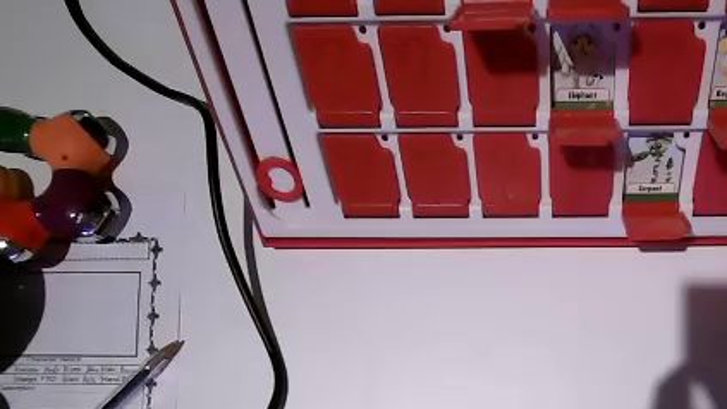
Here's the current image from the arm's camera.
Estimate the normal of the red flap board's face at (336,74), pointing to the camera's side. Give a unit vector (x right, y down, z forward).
[-0.21, 0.47, -0.86]

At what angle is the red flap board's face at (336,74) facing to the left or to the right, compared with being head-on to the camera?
15 deg left

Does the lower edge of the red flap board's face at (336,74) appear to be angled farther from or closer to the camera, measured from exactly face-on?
farther

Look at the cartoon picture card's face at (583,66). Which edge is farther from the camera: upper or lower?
lower

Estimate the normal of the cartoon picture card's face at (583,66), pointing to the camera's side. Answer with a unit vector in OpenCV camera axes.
[-0.27, 0.46, -0.85]

